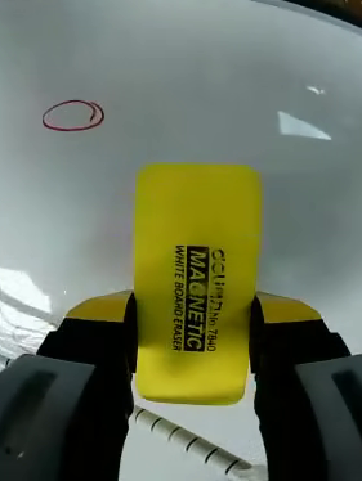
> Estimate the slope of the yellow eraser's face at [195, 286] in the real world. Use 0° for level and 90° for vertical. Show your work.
Normal (right, down, forward): (-0.04, 0.04, -1.00)
Up: (0.11, 0.00, -0.99)
Result: 9 degrees
